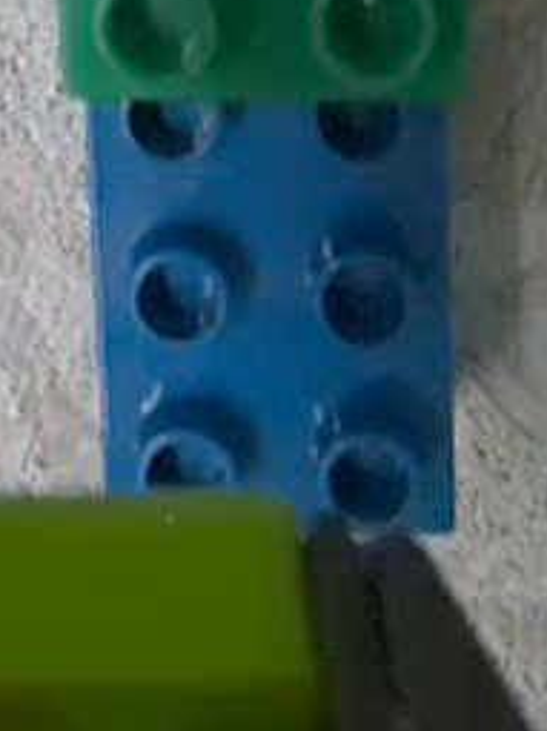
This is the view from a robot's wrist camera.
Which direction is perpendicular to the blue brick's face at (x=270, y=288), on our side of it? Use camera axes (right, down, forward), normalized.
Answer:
(0.01, 0.59, -0.81)
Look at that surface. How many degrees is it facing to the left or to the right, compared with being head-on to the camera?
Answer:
Right by 1°.
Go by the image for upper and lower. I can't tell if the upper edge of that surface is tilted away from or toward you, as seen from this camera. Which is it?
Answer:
Toward.
